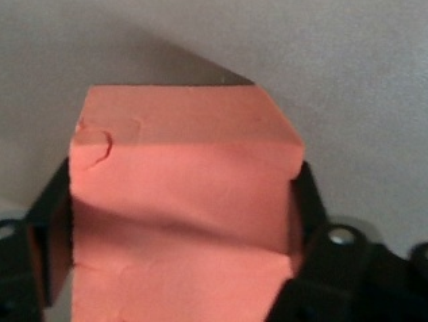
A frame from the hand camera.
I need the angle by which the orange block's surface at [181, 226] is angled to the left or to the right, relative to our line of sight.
Right by 5°.
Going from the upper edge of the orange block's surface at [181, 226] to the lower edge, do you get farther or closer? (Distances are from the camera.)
Farther.
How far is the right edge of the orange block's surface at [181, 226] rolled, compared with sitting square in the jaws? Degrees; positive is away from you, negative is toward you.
8
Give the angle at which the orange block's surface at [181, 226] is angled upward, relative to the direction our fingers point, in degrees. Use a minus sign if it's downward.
-2
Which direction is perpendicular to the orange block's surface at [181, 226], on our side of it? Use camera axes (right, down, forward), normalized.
(0.14, 0.39, -0.91)
